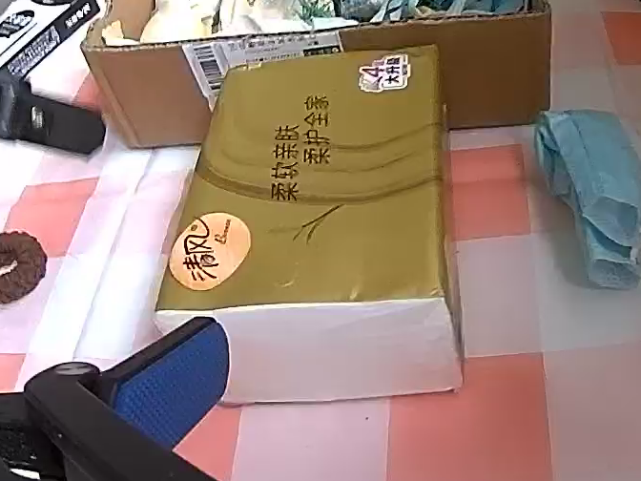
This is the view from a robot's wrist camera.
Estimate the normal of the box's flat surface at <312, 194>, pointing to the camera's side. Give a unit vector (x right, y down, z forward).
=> (-0.22, -0.63, -0.74)
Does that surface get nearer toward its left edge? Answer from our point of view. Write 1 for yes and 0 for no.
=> 0
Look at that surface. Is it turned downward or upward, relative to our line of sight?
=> up
